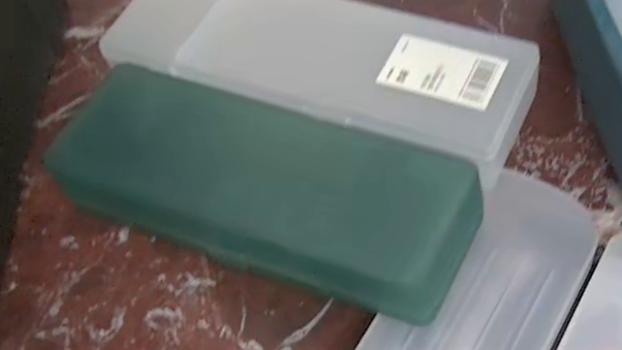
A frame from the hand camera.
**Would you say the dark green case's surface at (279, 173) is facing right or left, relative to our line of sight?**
left

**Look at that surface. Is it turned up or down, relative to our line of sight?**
up

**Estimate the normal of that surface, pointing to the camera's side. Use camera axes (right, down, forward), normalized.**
x=-0.23, y=-0.68, z=-0.70

